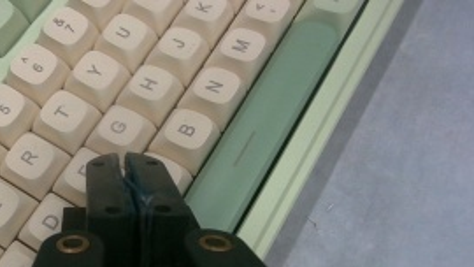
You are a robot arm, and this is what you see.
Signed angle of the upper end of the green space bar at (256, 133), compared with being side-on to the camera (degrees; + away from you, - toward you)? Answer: 36
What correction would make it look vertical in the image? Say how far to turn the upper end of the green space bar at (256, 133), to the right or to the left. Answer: Turn it left by 31°.
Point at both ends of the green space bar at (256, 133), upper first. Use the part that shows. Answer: (324, 22) and (200, 225)
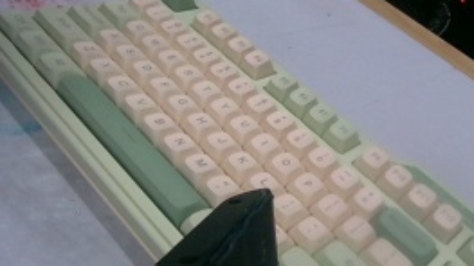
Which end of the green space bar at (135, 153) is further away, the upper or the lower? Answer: Upper.
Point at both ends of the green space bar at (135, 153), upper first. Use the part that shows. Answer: (64, 77) and (194, 216)
